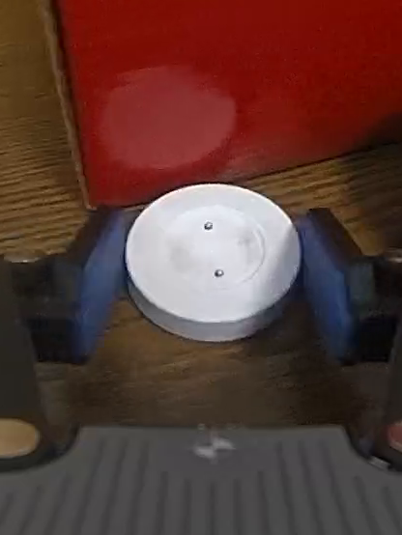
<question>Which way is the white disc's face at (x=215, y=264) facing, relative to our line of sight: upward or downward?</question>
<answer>Upward.</answer>
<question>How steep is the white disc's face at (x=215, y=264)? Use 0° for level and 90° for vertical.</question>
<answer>10 degrees.</answer>
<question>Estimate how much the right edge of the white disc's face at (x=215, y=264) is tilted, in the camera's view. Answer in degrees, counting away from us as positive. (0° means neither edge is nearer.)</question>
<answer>1</answer>
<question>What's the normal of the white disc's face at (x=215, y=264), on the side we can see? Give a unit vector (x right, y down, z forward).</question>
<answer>[0.00, -0.44, -0.90]</answer>
